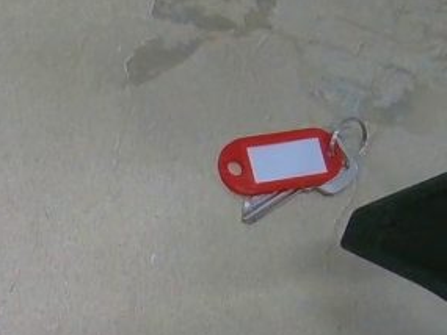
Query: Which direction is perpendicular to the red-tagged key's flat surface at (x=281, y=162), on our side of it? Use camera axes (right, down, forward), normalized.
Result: [0.50, -0.34, -0.79]
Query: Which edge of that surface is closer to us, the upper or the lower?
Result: the lower edge
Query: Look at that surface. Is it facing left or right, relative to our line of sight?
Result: right
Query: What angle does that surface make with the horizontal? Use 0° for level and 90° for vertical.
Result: 1 degree
